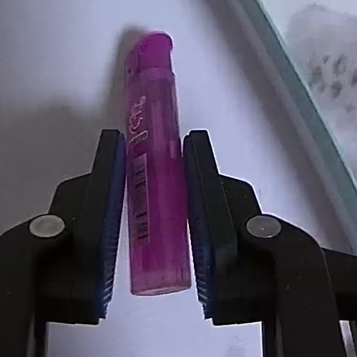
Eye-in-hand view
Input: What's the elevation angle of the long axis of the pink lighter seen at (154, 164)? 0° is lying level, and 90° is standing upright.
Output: 32°
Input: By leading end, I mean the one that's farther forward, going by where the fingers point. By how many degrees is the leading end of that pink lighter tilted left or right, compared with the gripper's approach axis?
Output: 3° left
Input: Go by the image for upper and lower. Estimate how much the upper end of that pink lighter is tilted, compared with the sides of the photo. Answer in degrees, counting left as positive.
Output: 4
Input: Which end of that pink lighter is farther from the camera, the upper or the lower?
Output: upper
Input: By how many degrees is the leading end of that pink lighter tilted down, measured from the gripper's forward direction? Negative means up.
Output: -24
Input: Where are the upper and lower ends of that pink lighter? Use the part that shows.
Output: (144, 33) and (165, 293)
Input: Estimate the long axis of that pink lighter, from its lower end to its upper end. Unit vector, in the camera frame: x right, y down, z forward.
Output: [-0.10, -0.85, 0.51]
